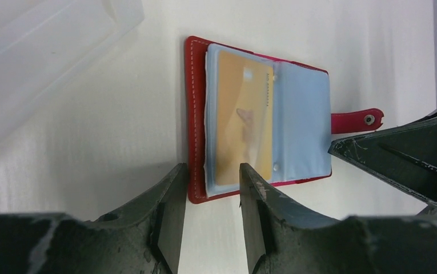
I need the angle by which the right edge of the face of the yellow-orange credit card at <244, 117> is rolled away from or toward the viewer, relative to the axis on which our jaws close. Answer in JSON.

{"direction": "away", "degrees": 37}

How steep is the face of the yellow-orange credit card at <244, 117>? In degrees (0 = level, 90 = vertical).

2°

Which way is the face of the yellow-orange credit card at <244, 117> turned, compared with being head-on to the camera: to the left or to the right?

right

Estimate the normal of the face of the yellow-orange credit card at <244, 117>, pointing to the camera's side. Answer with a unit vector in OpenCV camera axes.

(0.61, 0.01, -0.79)

